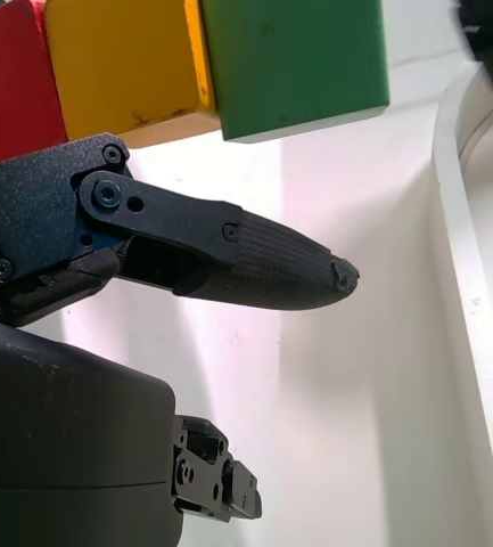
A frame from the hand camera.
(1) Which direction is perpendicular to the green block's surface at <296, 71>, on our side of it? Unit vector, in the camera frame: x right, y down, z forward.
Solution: (-0.16, 0.29, -0.94)
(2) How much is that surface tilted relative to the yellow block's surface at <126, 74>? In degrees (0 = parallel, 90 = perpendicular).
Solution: 4 degrees
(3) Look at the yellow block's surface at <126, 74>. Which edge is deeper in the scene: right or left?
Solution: The left edge
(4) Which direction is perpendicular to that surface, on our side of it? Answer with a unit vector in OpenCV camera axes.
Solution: (-0.19, 0.22, -0.96)
